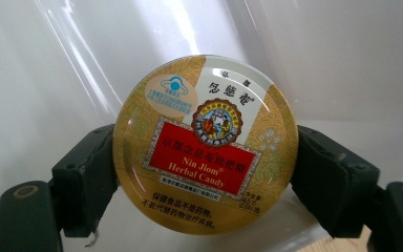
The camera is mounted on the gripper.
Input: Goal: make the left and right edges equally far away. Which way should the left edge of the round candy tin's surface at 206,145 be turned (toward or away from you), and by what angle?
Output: Turn it 8 deg away from me.
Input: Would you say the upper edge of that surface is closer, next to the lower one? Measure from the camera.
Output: Yes.
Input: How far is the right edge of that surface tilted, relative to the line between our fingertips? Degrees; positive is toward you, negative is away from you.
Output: -2
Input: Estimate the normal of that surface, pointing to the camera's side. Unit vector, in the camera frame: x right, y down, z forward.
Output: (0.11, 0.24, -0.96)
